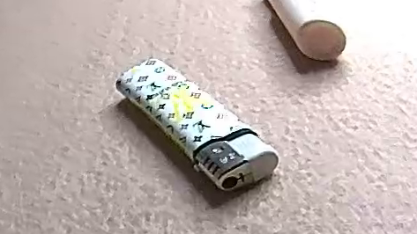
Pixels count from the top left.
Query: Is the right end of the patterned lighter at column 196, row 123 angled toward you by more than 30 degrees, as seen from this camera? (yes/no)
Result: Yes.
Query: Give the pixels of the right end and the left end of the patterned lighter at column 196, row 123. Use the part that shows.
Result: column 258, row 187 and column 130, row 64
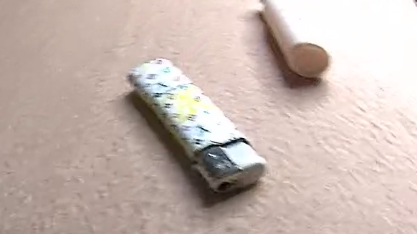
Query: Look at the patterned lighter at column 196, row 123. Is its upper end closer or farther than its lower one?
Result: Farther.
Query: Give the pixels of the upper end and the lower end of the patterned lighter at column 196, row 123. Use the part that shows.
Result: column 142, row 61 and column 244, row 189
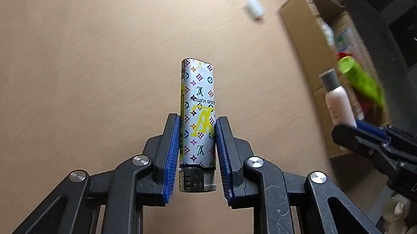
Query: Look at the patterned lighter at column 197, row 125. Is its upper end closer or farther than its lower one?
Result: Farther.
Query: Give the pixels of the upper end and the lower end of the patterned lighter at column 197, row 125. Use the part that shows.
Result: column 199, row 58 and column 195, row 192
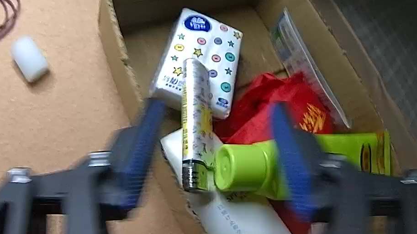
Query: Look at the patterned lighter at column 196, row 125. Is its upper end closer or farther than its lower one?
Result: Farther.
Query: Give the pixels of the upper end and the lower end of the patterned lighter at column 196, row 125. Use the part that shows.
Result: column 196, row 58 and column 197, row 192
